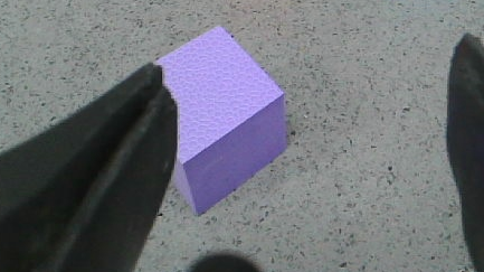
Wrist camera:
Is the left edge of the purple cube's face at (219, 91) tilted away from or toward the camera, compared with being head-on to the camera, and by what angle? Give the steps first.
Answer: Normal (right, down, forward): (-0.07, -0.49, -0.87)
Result: 7 degrees away from the camera
